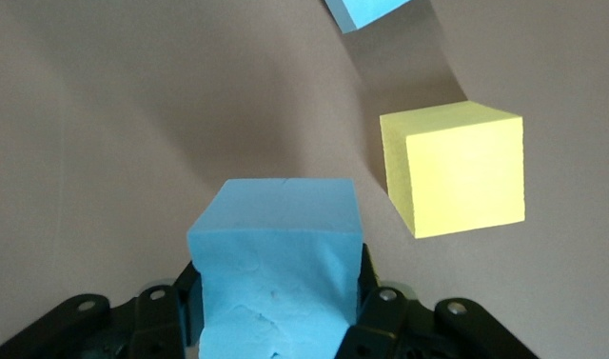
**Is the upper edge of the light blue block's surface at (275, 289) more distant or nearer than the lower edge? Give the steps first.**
Normal (right, down, forward): x=-0.04, y=0.28, z=-0.96
Result: nearer

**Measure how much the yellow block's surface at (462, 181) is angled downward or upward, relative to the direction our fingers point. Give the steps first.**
Normal (right, down, forward): x=0.02, y=0.34, z=-0.94
Fingers: x=0.01, y=-0.21, z=0.98
Result: 8° downward

